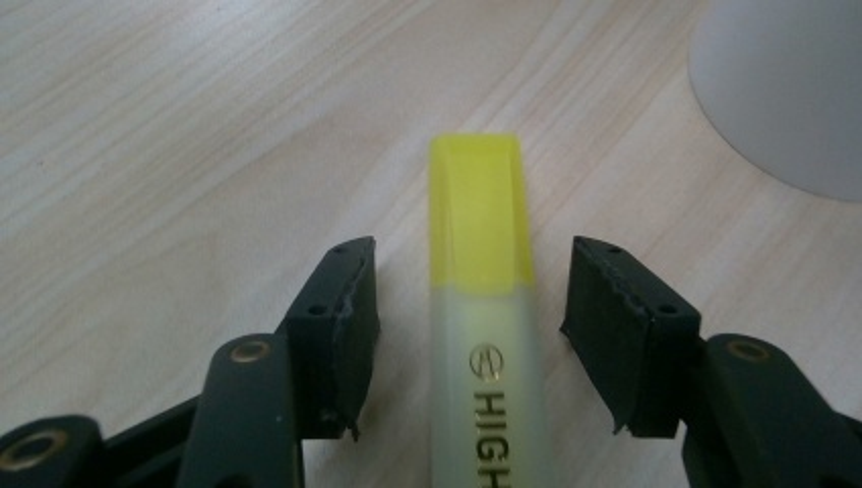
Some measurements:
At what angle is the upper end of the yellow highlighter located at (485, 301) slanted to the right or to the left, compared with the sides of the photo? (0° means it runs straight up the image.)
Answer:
3° left
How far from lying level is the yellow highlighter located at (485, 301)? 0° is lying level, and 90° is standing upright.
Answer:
1°
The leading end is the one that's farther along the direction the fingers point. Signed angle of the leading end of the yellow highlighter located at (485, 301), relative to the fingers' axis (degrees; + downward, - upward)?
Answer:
-52
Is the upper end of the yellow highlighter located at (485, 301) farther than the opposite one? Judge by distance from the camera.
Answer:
Yes
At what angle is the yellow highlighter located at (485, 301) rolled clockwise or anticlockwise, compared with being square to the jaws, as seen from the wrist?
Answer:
0°
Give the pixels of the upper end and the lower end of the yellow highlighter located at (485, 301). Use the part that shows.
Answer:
(477, 132) and (494, 487)
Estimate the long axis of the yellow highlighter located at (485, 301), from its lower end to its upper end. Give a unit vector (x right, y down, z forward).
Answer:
x=0.00, y=-0.94, z=0.35
